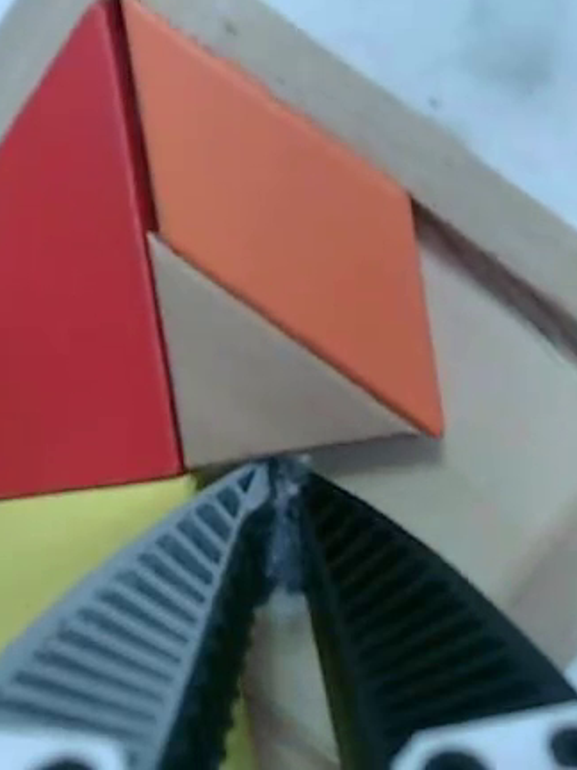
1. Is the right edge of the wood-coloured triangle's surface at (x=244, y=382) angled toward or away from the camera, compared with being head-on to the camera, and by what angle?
10° toward
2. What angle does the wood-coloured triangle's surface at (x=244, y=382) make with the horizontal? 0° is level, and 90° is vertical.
2°
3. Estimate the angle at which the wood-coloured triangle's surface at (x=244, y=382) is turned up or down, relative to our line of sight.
12° down
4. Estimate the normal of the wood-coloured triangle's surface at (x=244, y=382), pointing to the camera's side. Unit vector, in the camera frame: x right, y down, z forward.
[-0.11, 0.22, -0.97]
